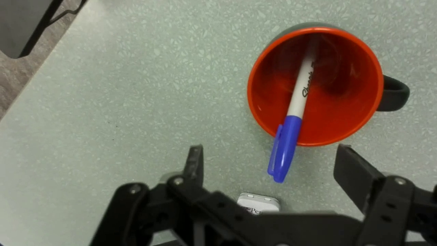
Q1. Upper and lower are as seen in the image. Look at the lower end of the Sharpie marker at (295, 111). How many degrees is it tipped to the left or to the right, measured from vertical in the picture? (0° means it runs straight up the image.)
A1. Left by 16°.

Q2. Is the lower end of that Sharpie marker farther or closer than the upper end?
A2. Closer.

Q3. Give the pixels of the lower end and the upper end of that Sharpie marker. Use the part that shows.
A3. (274, 181) and (316, 35)

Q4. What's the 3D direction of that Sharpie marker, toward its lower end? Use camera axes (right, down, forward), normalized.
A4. x=-0.34, y=0.90, z=-0.27

